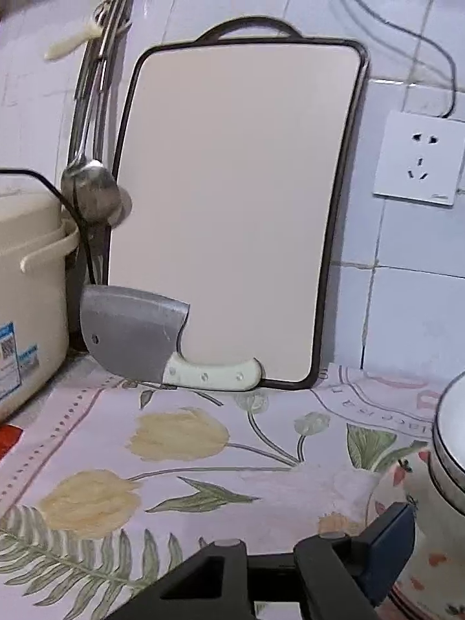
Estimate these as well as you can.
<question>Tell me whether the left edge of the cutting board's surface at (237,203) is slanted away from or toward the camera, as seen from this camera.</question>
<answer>Away</answer>
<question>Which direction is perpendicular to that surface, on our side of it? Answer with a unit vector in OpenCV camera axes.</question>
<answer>(-0.35, 0.17, -0.92)</answer>
